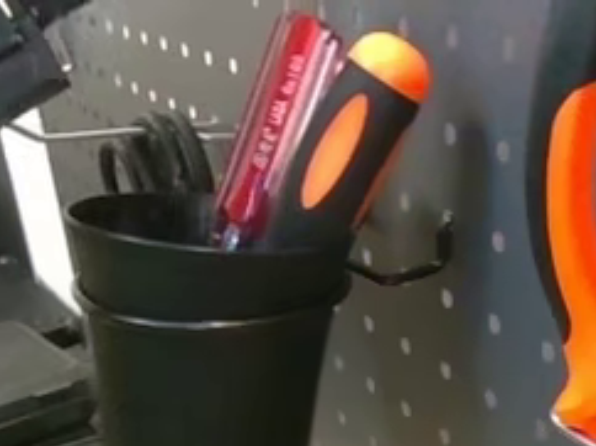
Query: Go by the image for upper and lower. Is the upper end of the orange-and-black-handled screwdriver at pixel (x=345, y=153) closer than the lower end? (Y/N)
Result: Y
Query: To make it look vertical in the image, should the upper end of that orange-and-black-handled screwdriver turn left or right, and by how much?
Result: turn it left by 27°
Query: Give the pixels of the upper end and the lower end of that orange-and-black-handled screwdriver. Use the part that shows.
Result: (x=403, y=39) and (x=292, y=259)
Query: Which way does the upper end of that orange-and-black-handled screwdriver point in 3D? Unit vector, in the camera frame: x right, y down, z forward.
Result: x=0.46, y=-0.86, z=-0.22
